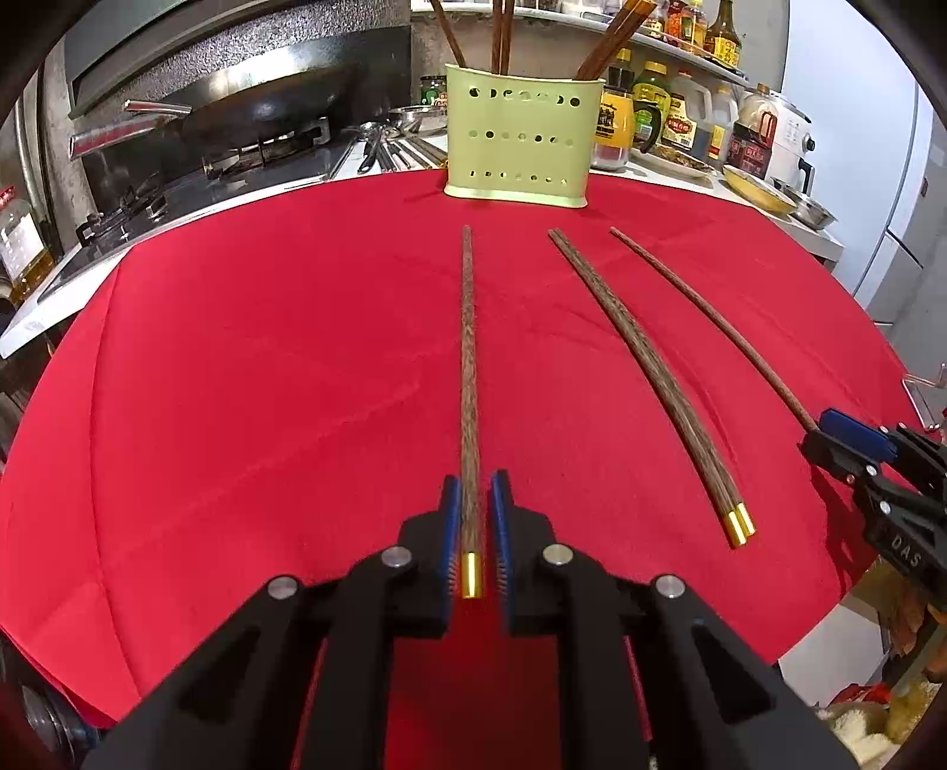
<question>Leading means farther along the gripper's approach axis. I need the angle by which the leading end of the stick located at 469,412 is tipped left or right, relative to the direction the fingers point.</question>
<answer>left by 1°</answer>
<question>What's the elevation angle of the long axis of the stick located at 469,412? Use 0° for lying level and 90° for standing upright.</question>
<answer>1°</answer>
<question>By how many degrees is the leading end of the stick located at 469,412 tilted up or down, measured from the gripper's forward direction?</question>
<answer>up by 36°</answer>
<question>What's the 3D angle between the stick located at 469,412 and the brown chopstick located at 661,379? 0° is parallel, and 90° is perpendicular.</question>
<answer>10°</answer>
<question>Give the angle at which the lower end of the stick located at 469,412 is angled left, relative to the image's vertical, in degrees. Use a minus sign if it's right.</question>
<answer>-1</answer>
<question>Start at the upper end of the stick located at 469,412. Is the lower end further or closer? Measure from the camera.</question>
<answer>closer</answer>
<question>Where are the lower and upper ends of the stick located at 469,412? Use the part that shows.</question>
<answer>473,598 and 466,225</answer>
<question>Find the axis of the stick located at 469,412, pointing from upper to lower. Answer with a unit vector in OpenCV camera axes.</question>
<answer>x=0.02, y=0.75, z=-0.66</answer>
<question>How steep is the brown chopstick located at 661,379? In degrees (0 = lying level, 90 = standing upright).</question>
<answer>1°</answer>
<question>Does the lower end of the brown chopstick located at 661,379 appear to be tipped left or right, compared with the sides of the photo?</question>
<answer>right</answer>
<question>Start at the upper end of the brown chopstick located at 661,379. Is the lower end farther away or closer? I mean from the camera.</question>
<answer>closer</answer>
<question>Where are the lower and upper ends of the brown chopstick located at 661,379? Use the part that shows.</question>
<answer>744,544 and 551,229</answer>
